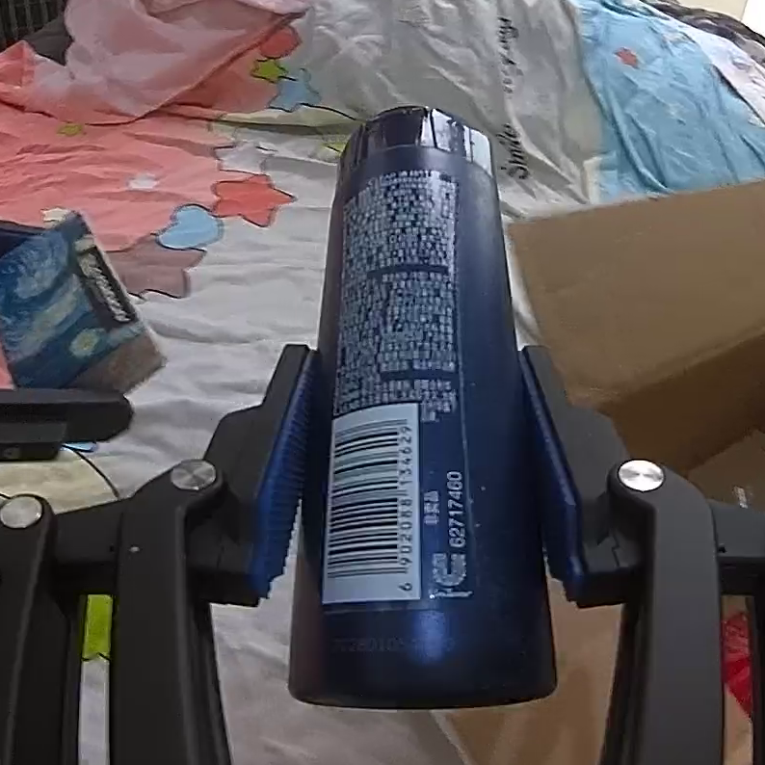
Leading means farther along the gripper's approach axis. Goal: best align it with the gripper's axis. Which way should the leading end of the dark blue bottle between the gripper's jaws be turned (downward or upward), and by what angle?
Turn it downward by 30 degrees

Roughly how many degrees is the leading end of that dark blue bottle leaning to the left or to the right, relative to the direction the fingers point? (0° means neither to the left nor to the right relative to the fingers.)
0 degrees

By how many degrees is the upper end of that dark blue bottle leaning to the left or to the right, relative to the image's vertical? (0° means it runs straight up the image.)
To the left by 1 degree

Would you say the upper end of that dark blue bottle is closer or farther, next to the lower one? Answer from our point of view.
Farther

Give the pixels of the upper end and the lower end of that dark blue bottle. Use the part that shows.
<415, 108> and <423, 708>

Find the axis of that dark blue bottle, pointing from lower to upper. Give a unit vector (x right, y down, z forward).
x=0.02, y=-0.87, z=0.49

